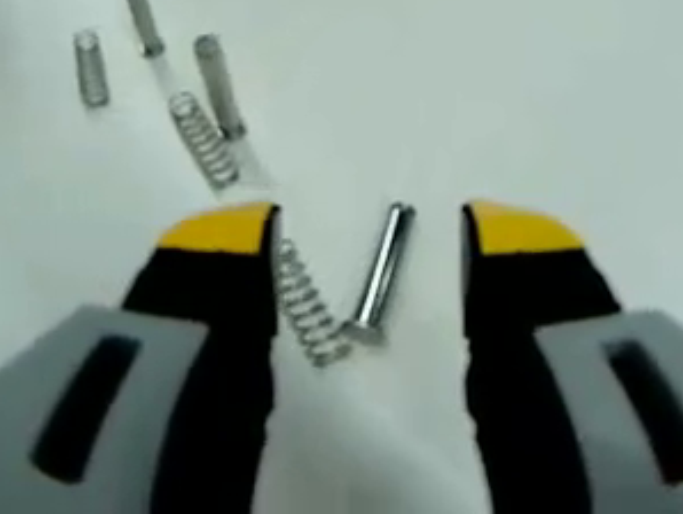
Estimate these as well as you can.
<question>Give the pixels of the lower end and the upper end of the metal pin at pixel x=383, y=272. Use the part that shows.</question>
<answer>x=361, y=340 and x=403, y=203</answer>
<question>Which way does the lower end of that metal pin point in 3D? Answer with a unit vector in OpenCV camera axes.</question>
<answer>x=-0.30, y=0.84, z=-0.45</answer>
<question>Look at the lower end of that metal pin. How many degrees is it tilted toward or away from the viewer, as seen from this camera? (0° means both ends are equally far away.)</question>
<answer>toward by 27°</answer>
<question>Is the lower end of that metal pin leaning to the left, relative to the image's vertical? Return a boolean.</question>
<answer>true</answer>
